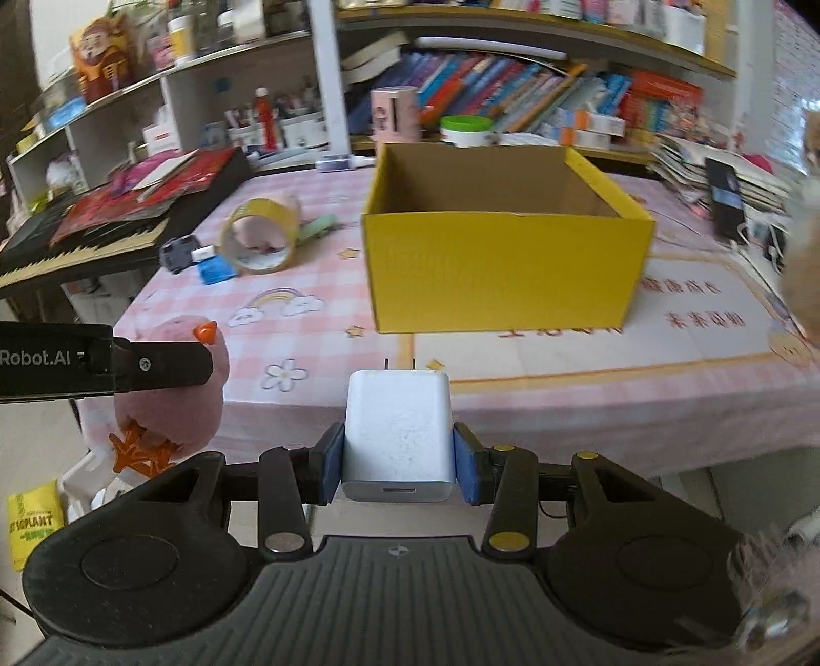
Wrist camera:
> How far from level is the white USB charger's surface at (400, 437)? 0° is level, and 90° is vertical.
9 deg
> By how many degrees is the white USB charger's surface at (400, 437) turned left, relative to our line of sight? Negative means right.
2
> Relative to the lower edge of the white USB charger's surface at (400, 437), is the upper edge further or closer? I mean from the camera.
further
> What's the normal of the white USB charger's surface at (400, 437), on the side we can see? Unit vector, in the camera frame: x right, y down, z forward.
[-0.02, -0.62, -0.79]
